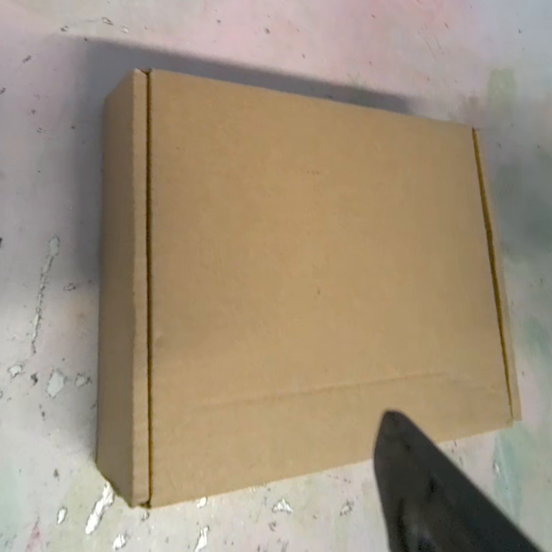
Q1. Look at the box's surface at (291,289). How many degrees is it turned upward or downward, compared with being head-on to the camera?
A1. 0°

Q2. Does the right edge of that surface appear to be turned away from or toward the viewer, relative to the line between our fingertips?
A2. Away

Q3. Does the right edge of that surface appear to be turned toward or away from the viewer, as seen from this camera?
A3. Away

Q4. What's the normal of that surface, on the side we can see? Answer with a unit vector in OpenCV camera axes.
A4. [0.60, -0.02, -0.80]

